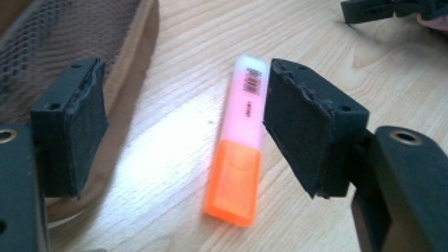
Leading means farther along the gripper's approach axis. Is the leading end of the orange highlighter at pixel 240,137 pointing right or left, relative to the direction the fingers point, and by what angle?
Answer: right by 18°
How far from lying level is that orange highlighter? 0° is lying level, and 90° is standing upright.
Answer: 1°
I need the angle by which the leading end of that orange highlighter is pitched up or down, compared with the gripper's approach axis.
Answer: up by 30°
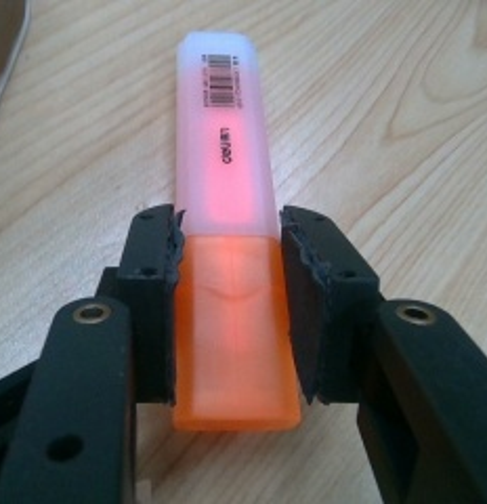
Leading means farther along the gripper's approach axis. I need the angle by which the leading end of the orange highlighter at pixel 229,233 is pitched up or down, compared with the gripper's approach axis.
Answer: up by 47°
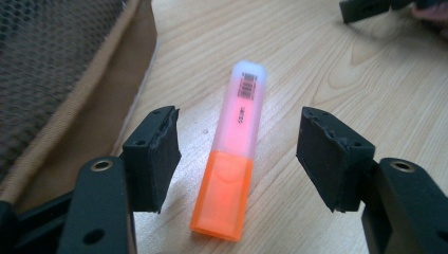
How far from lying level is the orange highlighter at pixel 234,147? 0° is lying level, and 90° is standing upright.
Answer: 0°
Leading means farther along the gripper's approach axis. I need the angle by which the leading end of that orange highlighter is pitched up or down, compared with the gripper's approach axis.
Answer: up by 39°
